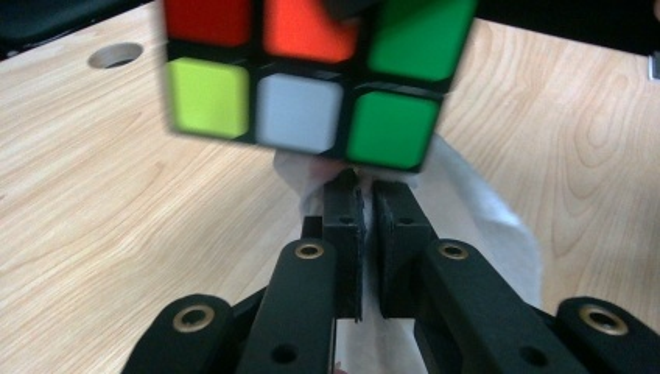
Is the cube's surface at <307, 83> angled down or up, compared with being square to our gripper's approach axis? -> Down.
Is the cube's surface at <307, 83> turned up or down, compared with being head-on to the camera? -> Down.
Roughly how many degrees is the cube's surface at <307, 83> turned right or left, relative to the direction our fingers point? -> 4 degrees left.
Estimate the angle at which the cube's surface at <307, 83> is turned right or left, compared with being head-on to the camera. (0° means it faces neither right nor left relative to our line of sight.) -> 7 degrees left.
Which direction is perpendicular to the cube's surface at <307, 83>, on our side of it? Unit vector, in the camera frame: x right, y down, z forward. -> x=-0.06, y=0.54, z=-0.84
